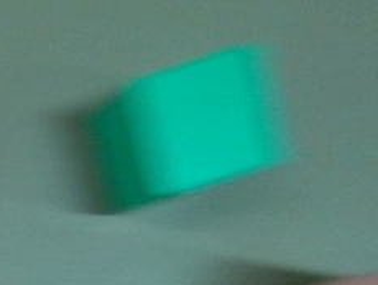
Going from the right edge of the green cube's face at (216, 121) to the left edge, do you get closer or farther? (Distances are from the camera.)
Closer.
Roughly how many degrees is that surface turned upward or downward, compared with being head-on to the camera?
14 deg up.
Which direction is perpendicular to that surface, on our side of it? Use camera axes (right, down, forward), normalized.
(0.43, -0.20, -0.88)
